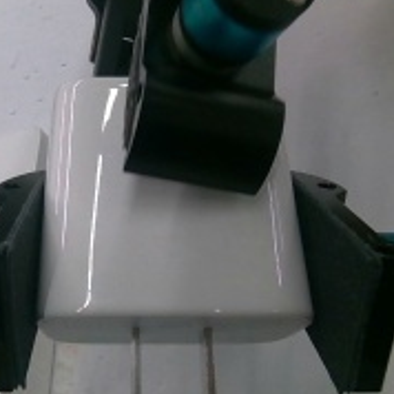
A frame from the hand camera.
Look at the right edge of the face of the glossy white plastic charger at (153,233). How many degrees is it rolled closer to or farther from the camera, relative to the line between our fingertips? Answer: 0°
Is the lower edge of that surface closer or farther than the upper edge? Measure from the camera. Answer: Closer
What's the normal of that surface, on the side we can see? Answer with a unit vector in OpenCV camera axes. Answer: x=0.14, y=-0.42, z=-0.90
